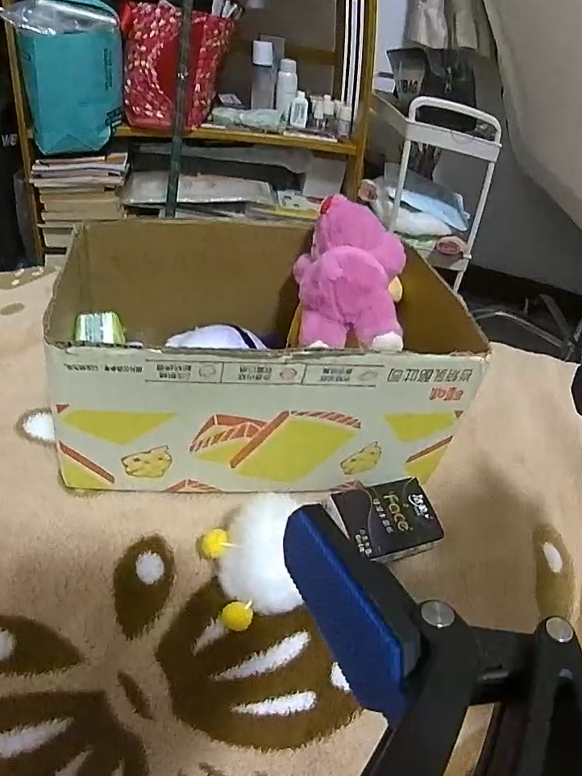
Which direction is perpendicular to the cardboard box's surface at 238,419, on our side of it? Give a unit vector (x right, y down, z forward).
x=0.20, y=0.68, z=-0.70
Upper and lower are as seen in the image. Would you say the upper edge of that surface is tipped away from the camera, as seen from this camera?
no
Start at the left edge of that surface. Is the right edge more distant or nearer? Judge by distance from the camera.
more distant
